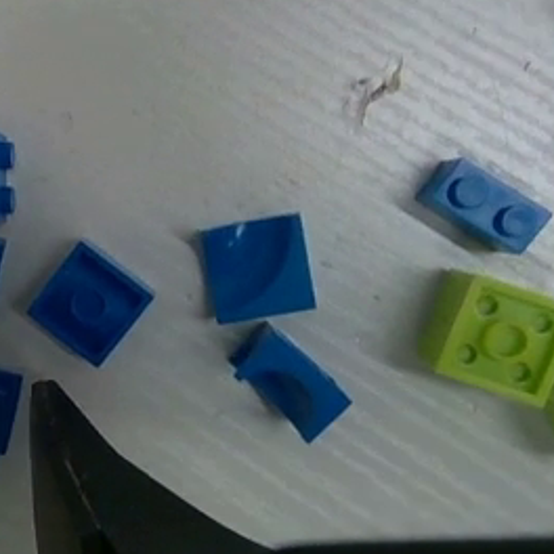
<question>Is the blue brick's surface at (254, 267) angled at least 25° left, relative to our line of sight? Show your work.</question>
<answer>Normal (right, down, forward): (-0.23, -0.08, -0.97)
Result: Nope</answer>
